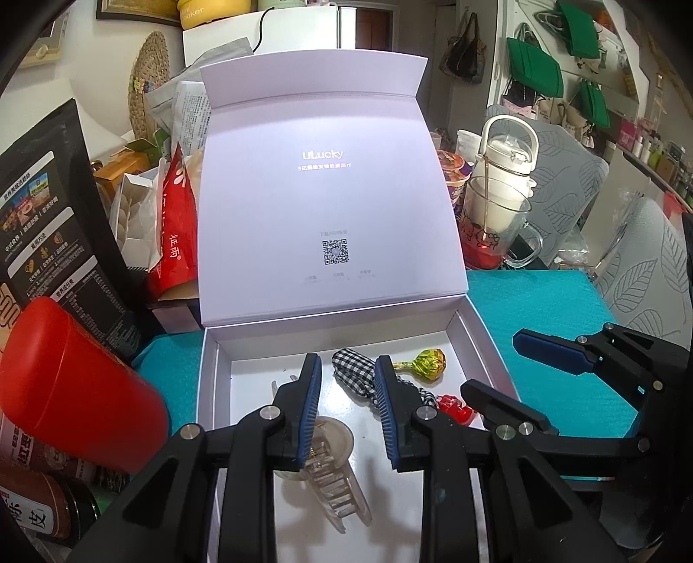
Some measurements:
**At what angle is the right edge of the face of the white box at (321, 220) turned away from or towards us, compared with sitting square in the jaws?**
6° away

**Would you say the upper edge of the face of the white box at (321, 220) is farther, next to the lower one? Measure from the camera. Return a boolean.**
true

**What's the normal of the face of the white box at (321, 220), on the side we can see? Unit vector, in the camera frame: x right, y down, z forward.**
[0.12, -0.14, -0.98]

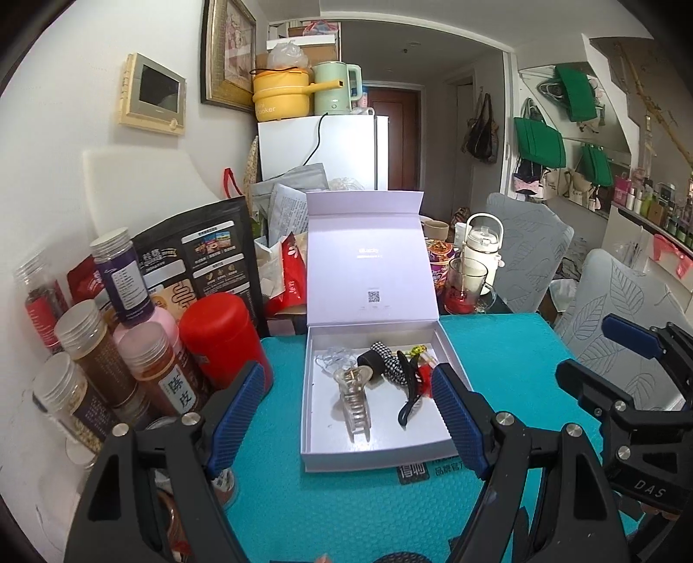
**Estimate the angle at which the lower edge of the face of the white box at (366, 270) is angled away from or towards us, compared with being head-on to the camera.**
26° towards

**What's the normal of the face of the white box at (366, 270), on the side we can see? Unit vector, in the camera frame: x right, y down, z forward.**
[0.02, -0.40, -0.92]

